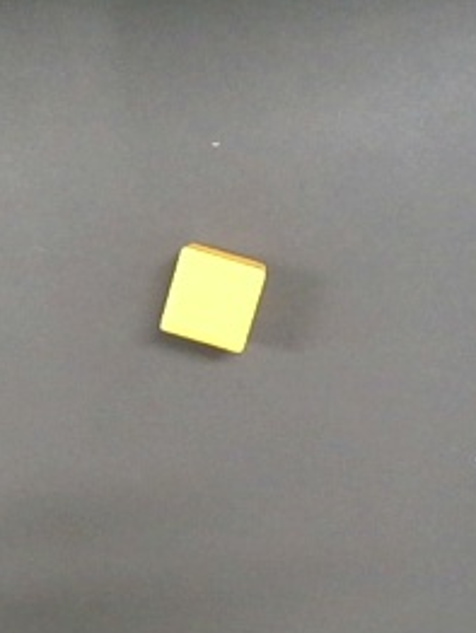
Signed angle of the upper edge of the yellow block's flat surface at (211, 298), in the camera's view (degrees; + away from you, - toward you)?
-6
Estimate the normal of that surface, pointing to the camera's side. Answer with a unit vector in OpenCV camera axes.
[0.01, 0.12, -0.99]
